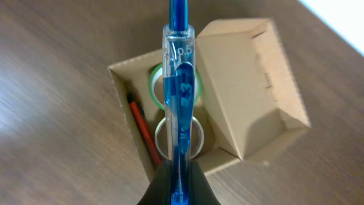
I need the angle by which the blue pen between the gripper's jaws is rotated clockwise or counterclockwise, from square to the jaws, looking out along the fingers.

1° counterclockwise

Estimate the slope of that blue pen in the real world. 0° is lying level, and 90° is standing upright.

15°

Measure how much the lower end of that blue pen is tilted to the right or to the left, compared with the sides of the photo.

1° to the right

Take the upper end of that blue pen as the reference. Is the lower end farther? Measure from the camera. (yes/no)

Yes

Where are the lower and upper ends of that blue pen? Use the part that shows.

<181, 204> and <178, 0>

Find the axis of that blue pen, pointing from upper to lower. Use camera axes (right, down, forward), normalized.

[0.01, 0.98, 0.19]

